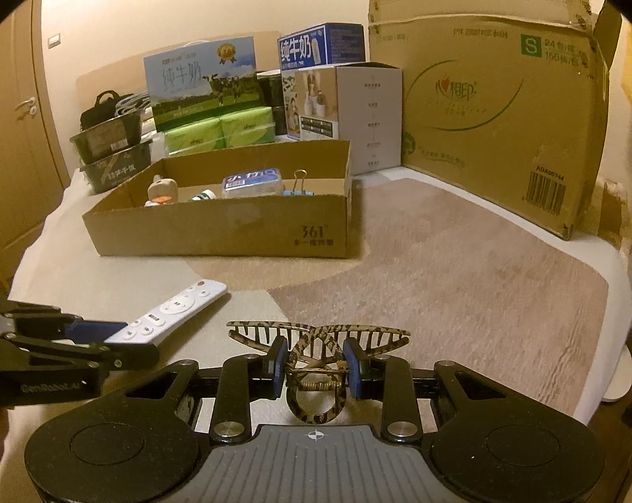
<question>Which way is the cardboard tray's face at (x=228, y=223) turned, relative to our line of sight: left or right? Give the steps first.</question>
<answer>Normal (right, down, forward): x=-0.12, y=0.58, z=-0.80
Result: Left.</answer>
